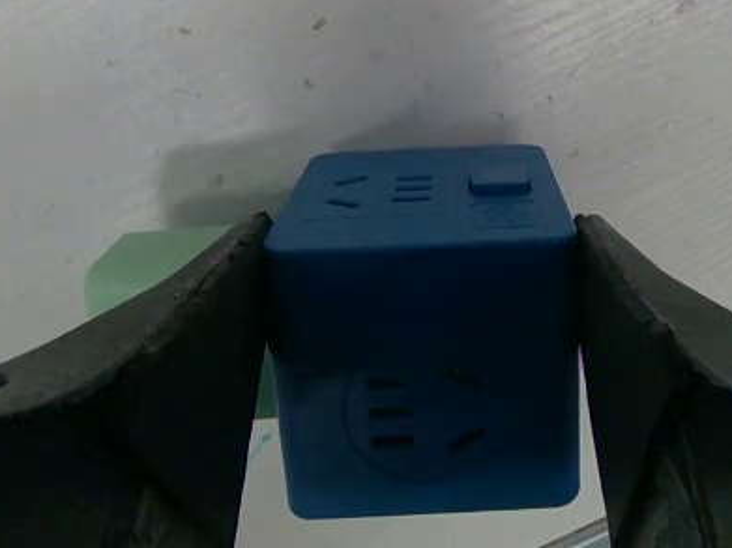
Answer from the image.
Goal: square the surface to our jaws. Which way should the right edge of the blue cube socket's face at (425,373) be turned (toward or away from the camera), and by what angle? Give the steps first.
Normal (right, down, forward): x=-0.10, y=0.41, z=-0.91
Line between the fingertips: x=0.99, y=0.02, z=-0.12
Result: turn it toward the camera by 1 deg
